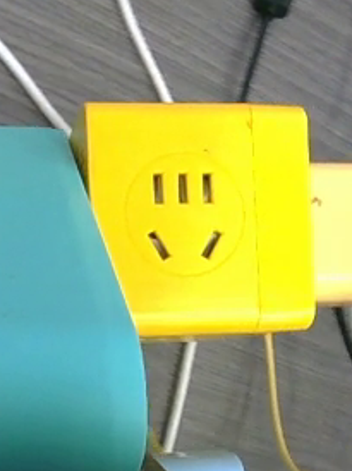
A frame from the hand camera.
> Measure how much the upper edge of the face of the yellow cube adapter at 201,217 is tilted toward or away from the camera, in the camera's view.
14° away from the camera
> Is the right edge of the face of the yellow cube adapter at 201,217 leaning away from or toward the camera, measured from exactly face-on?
away from the camera
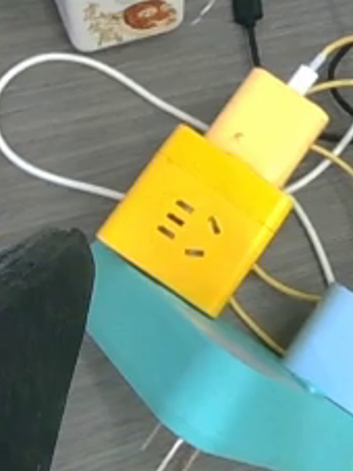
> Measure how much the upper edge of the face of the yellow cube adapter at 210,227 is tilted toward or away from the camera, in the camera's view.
4° away from the camera
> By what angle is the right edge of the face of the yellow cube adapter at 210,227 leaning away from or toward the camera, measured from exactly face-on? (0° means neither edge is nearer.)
1° toward the camera
